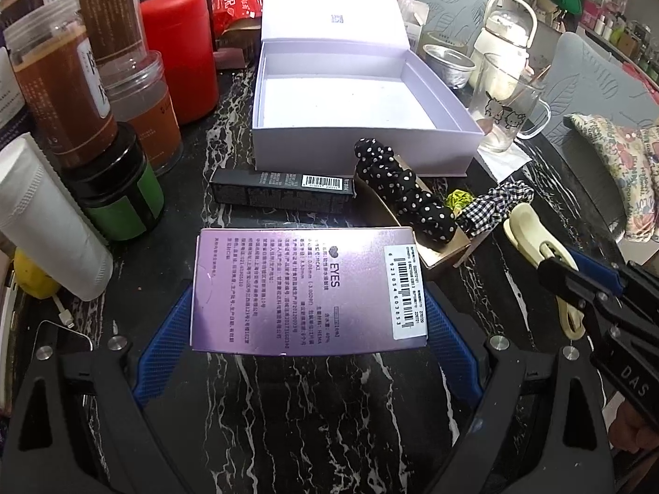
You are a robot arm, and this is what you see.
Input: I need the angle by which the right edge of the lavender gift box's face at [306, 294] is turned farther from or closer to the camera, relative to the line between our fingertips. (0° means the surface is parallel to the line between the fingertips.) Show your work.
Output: Normal (right, down, forward): [0.08, -0.31, -0.95]
Line between the fingertips: [1.00, 0.00, 0.10]
Result: 1 deg closer.
